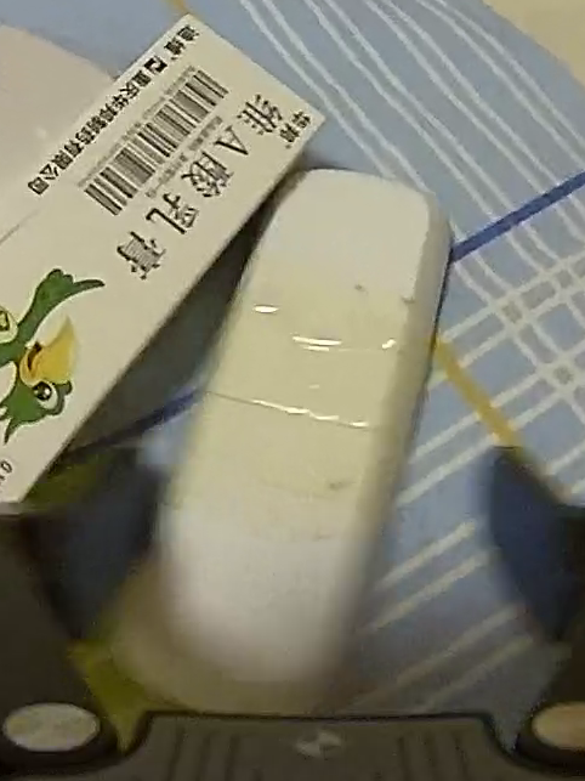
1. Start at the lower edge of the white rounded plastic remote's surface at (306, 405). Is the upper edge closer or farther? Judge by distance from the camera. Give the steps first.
Normal (right, down, forward): (-0.04, -0.43, -0.90)
Result: Farther.
